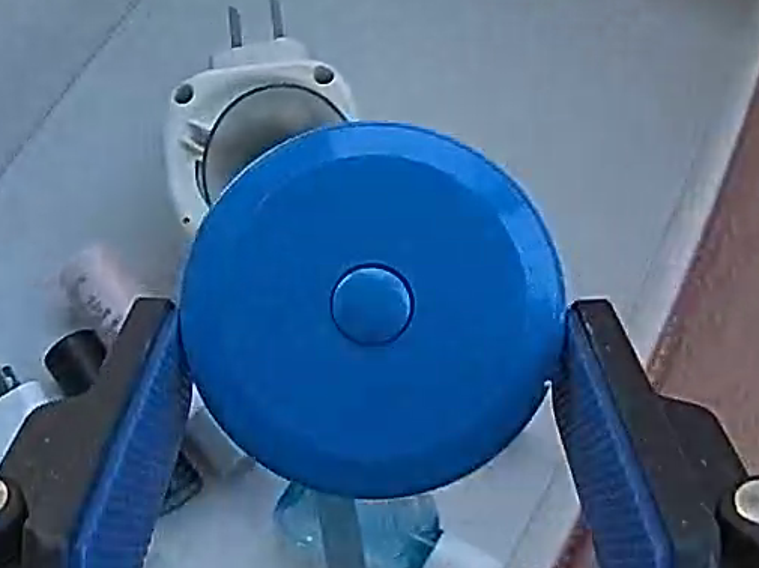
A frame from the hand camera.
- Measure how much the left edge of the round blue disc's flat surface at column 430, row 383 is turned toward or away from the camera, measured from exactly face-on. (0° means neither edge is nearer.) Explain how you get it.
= Normal (right, down, forward): [0.00, -0.04, -1.00]
Result: 3 degrees toward the camera.
